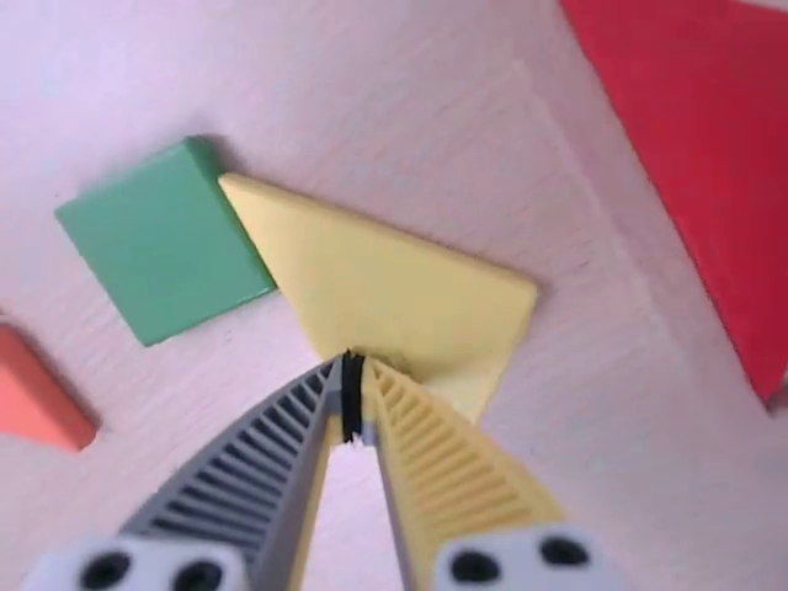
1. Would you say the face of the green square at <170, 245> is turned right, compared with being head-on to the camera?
No.
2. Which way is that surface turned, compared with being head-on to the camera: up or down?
Down.
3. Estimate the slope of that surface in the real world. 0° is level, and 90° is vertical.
1 degree.
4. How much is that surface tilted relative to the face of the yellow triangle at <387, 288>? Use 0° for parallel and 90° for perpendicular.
1 degree.
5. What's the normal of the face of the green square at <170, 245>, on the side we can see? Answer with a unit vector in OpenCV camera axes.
(-0.08, 0.42, -0.91)
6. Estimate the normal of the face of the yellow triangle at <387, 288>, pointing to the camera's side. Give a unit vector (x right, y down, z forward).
(-0.08, 0.44, -0.90)
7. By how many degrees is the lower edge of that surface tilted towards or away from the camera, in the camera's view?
Away by 25 degrees.
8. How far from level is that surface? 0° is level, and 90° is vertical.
2 degrees.
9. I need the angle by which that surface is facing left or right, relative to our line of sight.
Left by 5 degrees.
